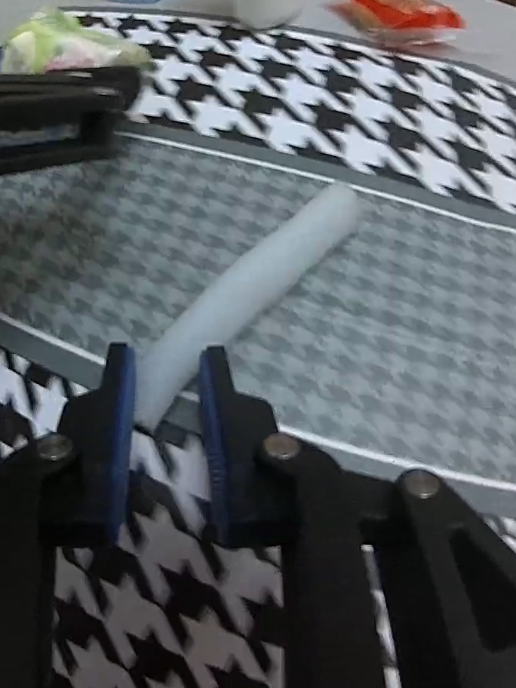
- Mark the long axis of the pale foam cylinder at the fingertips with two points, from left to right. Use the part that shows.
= <119, 402> and <354, 191>
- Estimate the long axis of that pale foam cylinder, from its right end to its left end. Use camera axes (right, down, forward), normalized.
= [-0.69, 0.66, -0.30]
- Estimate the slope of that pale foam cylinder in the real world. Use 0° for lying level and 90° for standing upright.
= 2°
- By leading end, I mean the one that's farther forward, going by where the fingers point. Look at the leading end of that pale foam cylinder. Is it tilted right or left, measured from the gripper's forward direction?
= right
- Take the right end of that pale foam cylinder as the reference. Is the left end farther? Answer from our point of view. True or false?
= false
